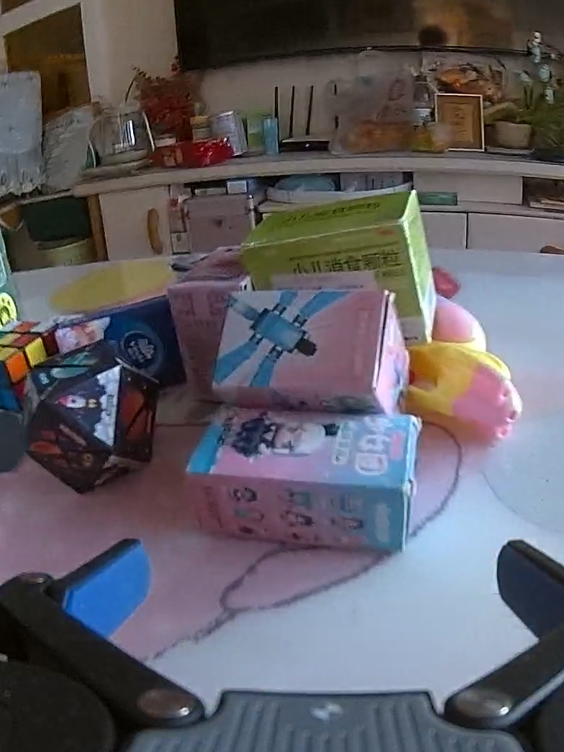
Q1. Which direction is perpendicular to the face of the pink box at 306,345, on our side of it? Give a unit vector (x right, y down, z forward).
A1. (-0.31, -0.34, -0.89)

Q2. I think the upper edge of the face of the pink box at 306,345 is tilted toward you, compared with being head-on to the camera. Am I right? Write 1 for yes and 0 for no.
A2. 0

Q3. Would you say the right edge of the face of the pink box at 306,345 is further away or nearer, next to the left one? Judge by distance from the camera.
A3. Nearer

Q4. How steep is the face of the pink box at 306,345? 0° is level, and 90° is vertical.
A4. 39 degrees

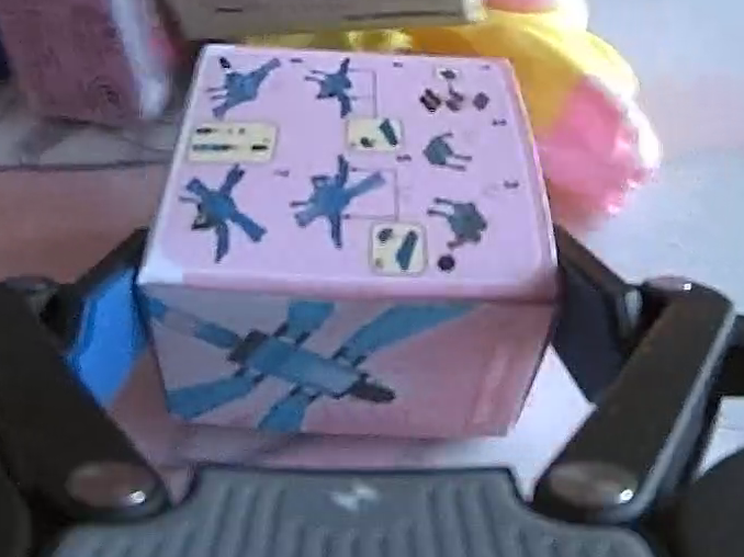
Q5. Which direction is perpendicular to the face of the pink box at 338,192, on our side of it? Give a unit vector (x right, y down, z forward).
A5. (0.02, -0.57, -0.82)

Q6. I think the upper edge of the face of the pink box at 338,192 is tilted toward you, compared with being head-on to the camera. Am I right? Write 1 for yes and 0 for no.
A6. 0

